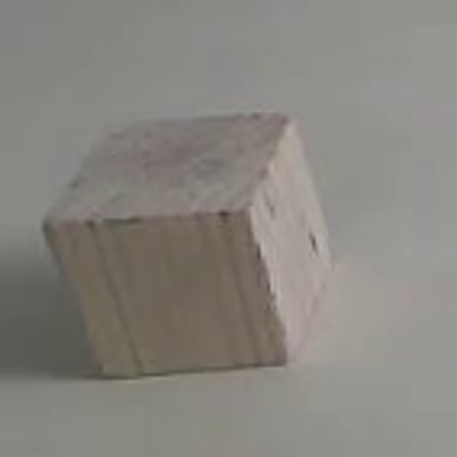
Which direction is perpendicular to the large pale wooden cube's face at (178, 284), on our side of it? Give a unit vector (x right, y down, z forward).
x=-0.29, y=0.55, z=-0.79
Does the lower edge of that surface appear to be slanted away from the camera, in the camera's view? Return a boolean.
true
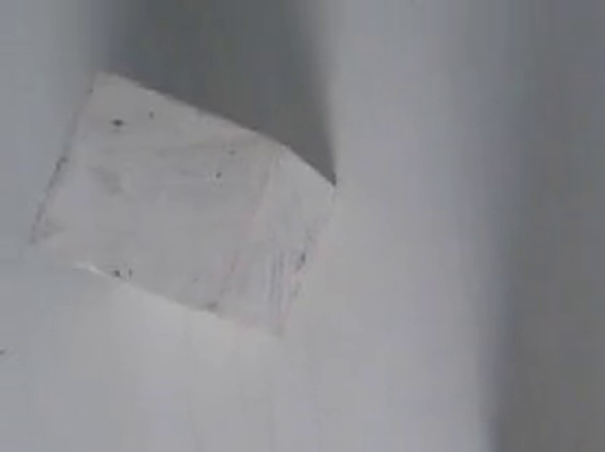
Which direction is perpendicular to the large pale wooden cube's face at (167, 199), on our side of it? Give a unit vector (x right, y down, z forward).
x=-0.25, y=-0.19, z=-0.95
